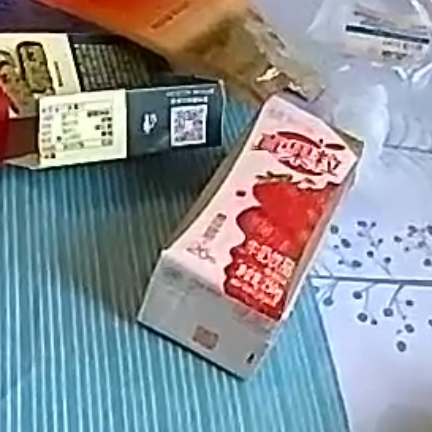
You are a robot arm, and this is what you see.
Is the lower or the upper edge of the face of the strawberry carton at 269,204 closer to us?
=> lower
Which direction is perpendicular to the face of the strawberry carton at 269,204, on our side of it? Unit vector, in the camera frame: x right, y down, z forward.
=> (0.30, -0.73, -0.62)
